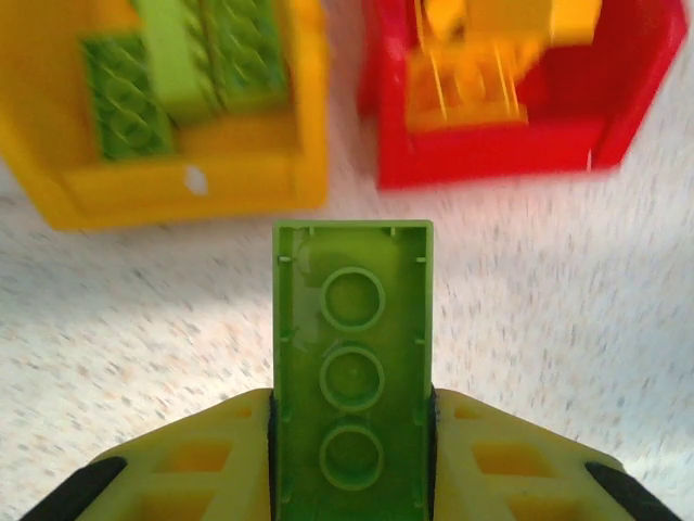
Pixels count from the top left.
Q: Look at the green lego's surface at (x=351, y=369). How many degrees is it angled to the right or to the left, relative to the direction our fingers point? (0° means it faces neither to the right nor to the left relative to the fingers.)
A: 1 degree left
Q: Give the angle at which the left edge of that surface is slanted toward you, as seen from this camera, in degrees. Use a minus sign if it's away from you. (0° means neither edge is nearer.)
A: -2
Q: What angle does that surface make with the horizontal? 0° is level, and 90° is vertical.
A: 8 degrees
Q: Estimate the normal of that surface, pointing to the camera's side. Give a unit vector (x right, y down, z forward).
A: (-0.04, -0.06, -1.00)
